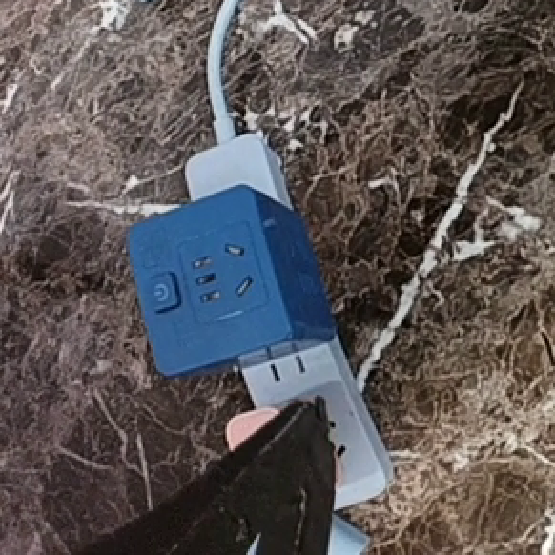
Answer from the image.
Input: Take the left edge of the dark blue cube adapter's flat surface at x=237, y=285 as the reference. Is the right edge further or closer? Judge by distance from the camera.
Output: closer
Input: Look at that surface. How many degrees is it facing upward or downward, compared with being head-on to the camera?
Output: 5 degrees up
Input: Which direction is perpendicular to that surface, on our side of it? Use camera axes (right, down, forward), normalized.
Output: x=-0.36, y=-0.09, z=-0.93
